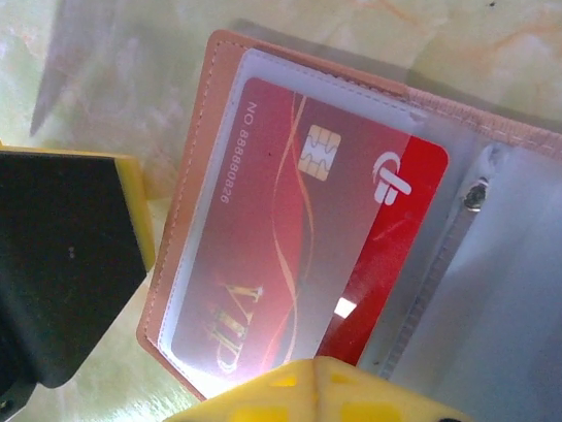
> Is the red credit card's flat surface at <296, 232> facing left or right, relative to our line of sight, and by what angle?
Left by 33 degrees.
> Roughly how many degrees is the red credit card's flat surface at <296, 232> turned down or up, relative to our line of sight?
Down by 7 degrees.
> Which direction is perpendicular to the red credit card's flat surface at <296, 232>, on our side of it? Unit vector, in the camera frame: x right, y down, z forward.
x=-0.58, y=0.06, z=-0.82
